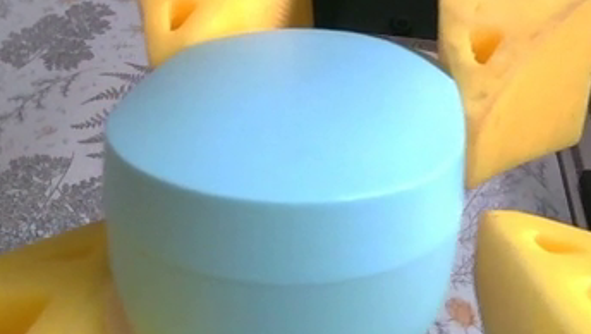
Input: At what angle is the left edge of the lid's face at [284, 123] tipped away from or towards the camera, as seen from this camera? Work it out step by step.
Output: Normal (right, down, forward): (0.03, -0.83, -0.55)
Result: towards by 3 degrees
